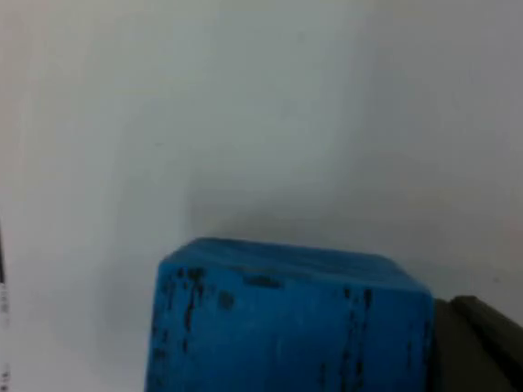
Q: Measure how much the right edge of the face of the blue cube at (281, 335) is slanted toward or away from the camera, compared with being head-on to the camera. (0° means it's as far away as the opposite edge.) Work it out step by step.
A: Normal (right, down, forward): (-0.06, -0.09, -0.99)
Result: Toward by 2 degrees
